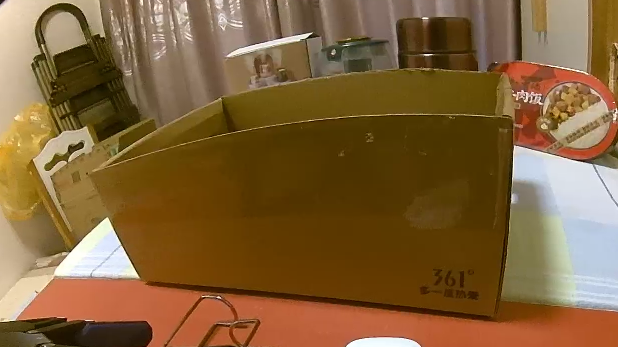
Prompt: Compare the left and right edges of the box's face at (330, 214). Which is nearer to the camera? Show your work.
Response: Normal (right, down, forward): [-0.40, 0.42, -0.81]
Result: right

